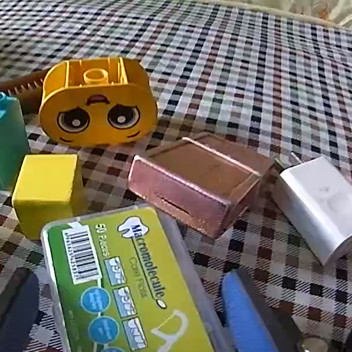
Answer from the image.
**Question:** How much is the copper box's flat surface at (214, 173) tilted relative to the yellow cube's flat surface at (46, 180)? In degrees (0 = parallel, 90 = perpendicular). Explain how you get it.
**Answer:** Normal (right, down, forward): [0.21, -0.87, -0.44]
Other normal: [0.09, -0.70, -0.71]
Result: 20°

